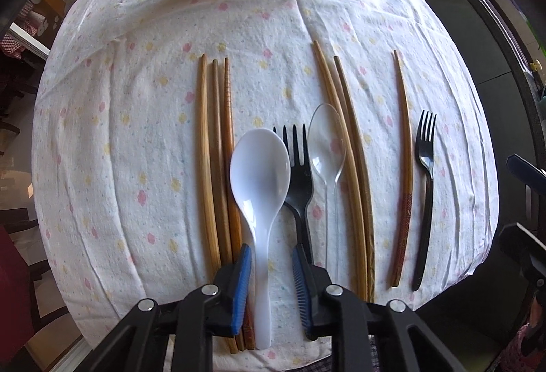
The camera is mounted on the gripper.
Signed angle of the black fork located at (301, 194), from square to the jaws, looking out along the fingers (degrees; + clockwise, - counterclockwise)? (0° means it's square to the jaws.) -3
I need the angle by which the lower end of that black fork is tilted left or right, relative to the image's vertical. 2 degrees right
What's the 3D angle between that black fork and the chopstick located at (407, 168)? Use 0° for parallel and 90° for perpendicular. 7 degrees
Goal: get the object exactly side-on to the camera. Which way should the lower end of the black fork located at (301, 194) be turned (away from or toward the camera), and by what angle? 0 degrees
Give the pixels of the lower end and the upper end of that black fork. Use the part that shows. (302, 264) and (297, 124)
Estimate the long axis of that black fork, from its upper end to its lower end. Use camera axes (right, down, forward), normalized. [0.04, 1.00, -0.05]
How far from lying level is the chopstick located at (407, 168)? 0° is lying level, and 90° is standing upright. 1 degree
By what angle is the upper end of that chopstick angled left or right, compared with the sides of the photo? 0 degrees
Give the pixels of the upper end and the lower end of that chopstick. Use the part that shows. (393, 50) and (393, 286)
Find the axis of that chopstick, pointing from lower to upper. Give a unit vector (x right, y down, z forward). [0.08, -1.00, 0.05]
